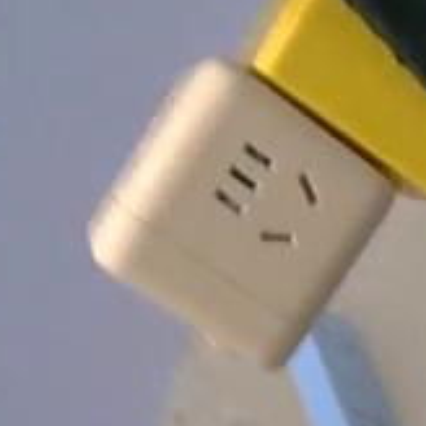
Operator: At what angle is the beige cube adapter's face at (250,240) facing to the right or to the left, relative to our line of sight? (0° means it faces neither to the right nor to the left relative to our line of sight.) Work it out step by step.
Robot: Normal (right, down, forward): x=0.16, y=0.12, z=-0.98
Result: To the right by 11°
